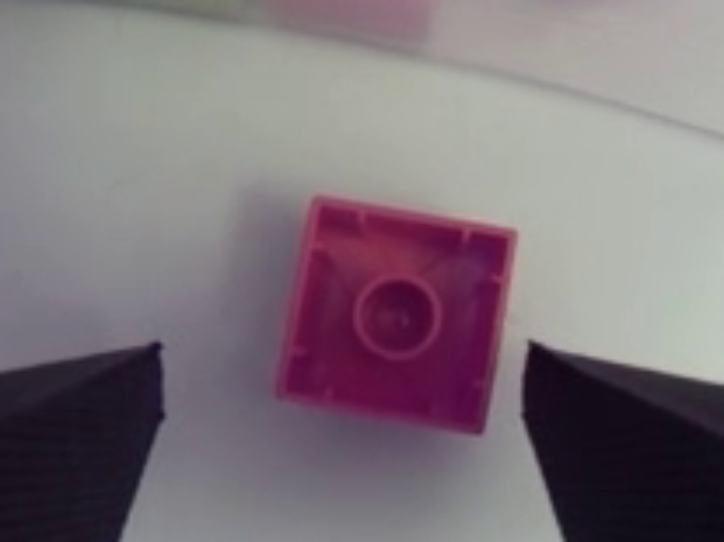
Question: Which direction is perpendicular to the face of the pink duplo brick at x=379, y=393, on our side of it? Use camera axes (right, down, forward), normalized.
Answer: x=-0.06, y=-0.08, z=-0.99

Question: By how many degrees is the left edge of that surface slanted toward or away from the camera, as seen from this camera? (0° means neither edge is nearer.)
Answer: Away by 2 deg.

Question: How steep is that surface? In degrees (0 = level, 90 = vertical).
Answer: 1 deg.

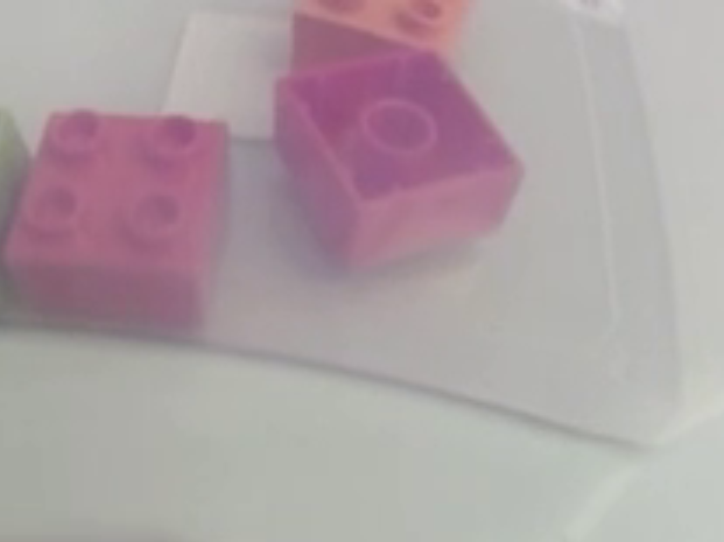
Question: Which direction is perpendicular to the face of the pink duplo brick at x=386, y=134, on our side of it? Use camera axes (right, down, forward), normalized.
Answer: x=0.08, y=-0.46, z=-0.89

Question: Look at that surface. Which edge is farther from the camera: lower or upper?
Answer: Upper.

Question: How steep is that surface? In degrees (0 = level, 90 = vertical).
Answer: 6 deg.

